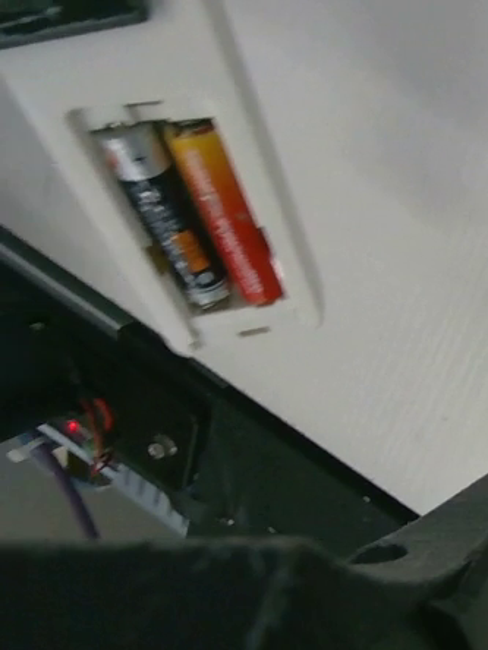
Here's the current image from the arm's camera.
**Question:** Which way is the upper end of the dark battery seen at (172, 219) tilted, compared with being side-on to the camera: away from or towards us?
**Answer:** towards

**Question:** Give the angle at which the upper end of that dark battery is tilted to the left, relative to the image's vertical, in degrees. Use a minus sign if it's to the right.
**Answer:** 30

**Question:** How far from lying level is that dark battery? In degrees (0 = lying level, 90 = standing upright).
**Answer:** 17 deg

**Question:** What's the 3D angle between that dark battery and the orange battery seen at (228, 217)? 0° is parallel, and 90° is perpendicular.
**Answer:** 2 deg

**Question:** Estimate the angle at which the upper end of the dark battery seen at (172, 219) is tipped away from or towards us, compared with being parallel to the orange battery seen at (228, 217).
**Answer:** towards by 1 deg

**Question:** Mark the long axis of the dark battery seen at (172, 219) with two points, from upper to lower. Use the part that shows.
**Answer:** (116, 124) and (221, 303)

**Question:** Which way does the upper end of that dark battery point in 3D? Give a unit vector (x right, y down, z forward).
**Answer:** x=-0.36, y=-0.76, z=-0.55

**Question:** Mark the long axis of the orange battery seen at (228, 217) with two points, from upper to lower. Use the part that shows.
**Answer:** (183, 120) and (268, 303)

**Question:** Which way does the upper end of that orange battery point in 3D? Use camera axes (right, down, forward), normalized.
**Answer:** x=-0.33, y=-0.78, z=-0.53

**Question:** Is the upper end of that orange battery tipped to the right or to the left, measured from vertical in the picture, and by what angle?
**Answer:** left by 25 deg

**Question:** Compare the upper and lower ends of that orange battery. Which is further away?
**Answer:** lower

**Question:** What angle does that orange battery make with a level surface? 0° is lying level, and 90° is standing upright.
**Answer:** 15 deg

